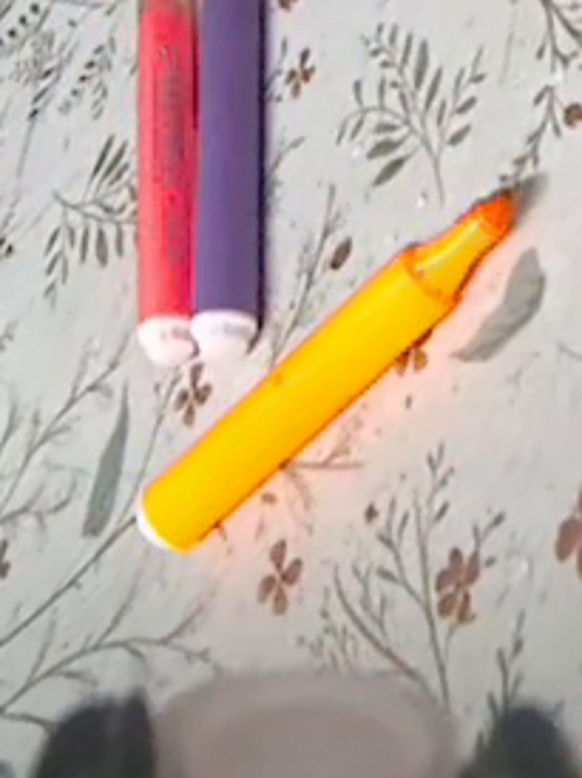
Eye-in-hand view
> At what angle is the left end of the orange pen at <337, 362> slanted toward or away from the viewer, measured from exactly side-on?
36° away
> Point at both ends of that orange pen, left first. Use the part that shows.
<148, 535> and <517, 197>
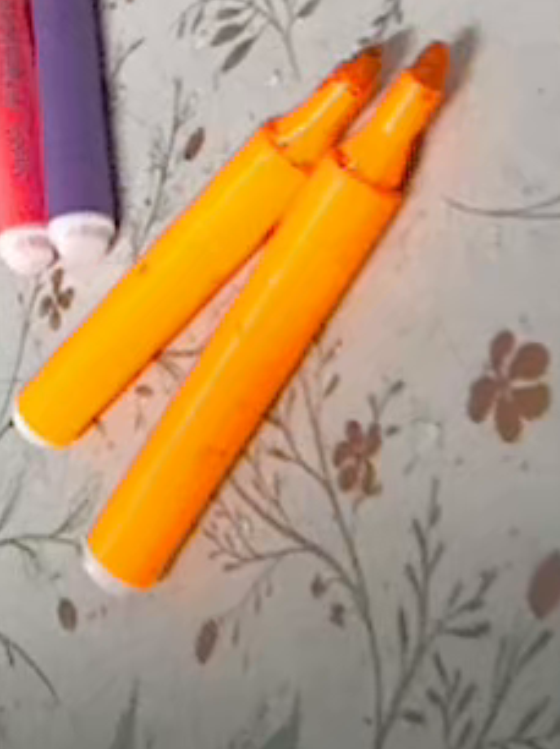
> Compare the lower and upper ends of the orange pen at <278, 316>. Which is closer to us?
upper
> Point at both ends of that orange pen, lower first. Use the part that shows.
<105, 586> and <447, 49>
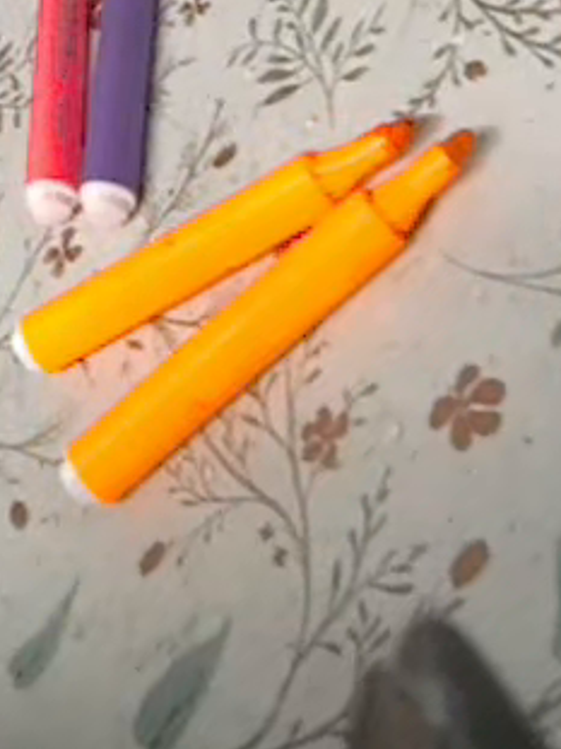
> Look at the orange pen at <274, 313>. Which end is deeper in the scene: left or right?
left
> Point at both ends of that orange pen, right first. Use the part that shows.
<472, 137> and <73, 492>
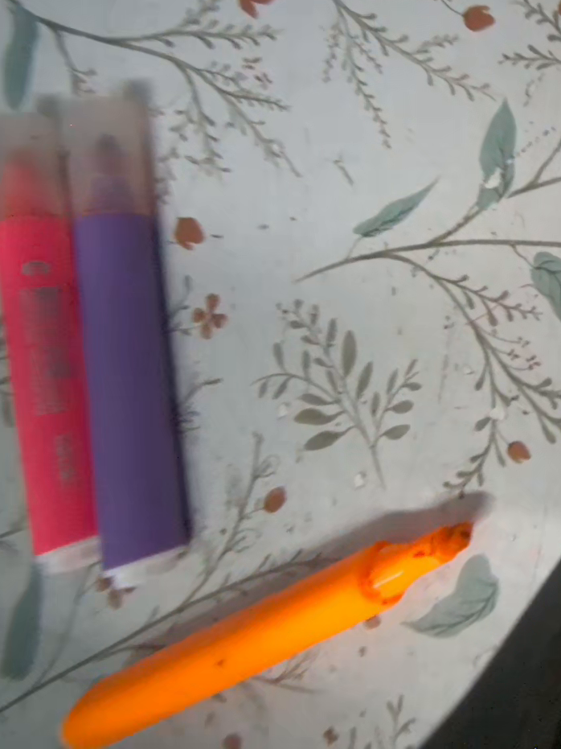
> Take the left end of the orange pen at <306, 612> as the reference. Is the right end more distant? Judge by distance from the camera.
no
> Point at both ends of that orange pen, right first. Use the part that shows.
<471, 530> and <61, 735>
